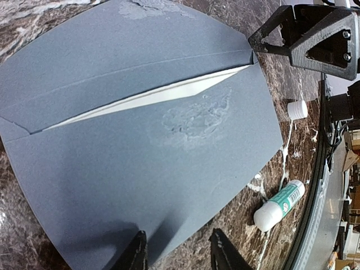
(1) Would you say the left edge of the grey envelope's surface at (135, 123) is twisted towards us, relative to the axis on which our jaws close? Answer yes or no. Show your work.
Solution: Normal (right, down, forward): [0.56, -0.13, -0.82]
Line between the fingertips: [1.00, -0.02, 0.01]
Result: yes
